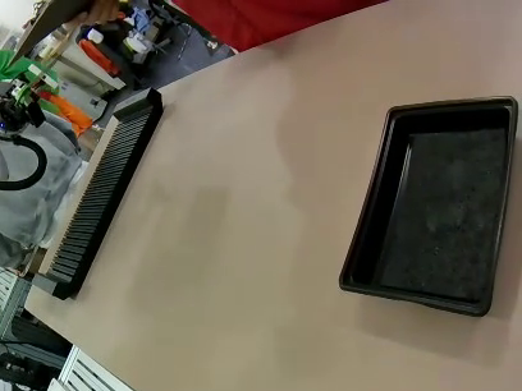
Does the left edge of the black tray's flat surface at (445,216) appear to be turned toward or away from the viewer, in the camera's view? away
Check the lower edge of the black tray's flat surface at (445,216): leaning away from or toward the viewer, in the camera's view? toward
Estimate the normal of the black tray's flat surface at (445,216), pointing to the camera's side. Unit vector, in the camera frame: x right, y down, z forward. (-0.68, -0.49, -0.54)
